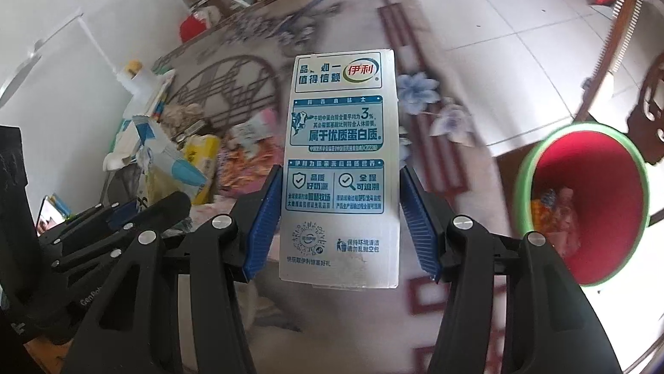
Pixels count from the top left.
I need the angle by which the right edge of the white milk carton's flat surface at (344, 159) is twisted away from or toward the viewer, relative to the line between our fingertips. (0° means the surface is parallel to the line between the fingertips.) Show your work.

Normal (right, down, forward): x=-0.22, y=-0.06, z=-0.97
Line between the fingertips: x=1.00, y=0.01, z=-0.03
Result: toward by 10°

